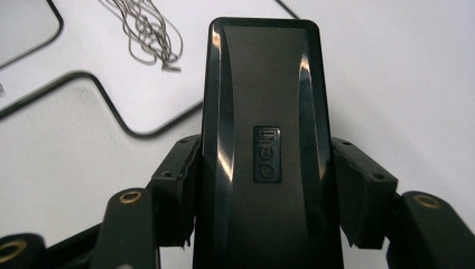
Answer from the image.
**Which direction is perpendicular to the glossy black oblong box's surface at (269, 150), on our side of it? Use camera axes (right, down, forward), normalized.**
(-0.01, -0.24, -0.97)

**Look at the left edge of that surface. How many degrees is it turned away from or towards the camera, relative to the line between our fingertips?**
1 deg away from the camera.

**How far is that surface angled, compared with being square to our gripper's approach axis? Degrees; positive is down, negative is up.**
-32

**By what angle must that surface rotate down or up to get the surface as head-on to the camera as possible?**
Turn it 10 deg down.

